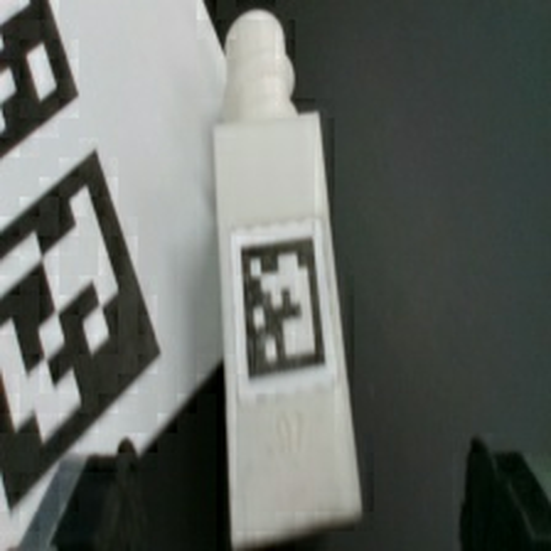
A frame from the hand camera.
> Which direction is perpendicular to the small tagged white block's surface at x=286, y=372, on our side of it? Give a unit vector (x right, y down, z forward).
(0.04, -0.39, -0.92)
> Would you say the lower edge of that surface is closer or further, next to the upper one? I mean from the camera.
closer
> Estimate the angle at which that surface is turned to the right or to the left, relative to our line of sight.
4 degrees right
